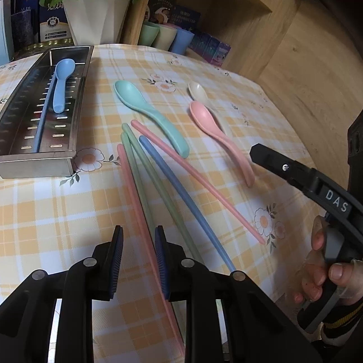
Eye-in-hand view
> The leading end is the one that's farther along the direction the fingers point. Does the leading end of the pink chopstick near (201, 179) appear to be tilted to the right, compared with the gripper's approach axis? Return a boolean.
False
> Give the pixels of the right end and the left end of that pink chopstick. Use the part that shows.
(264, 244) and (131, 121)
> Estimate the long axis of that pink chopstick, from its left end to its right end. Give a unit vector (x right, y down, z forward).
(0.75, 0.67, -0.01)
